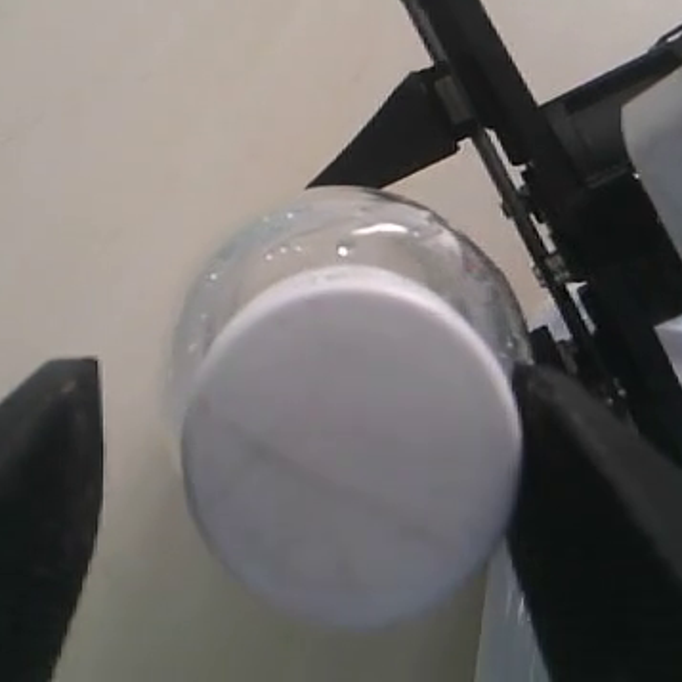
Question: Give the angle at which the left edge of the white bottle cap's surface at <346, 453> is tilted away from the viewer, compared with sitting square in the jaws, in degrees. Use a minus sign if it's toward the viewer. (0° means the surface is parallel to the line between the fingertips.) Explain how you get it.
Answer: Normal (right, down, forward): [0.01, 0.20, -0.98]
Line between the fingertips: [1.00, 0.00, 0.04]
Result: 2

